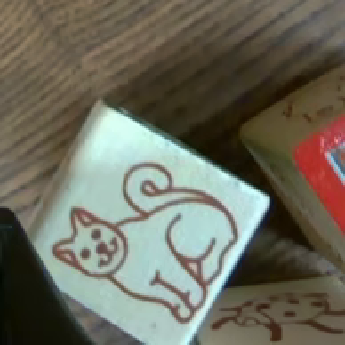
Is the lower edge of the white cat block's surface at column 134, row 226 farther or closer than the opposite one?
farther

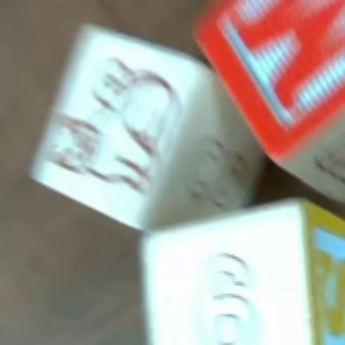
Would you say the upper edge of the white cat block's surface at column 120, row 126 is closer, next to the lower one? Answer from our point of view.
no

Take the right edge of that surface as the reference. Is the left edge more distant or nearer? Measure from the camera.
more distant

